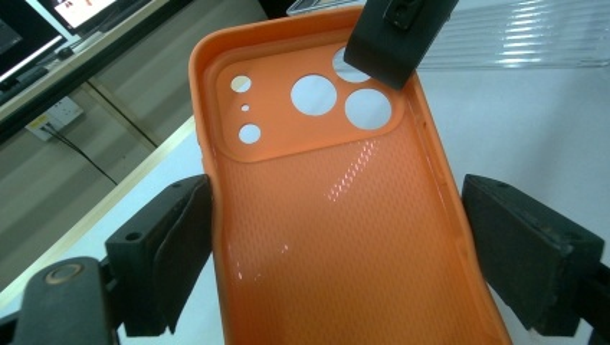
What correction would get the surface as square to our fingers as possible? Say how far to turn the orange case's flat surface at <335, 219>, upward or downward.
Turn it 35 degrees down
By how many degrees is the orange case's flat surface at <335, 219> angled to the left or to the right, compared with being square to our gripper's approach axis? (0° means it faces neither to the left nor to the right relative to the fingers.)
0 degrees
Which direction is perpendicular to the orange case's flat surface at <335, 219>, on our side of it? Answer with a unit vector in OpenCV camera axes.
x=-0.01, y=-0.28, z=-0.96
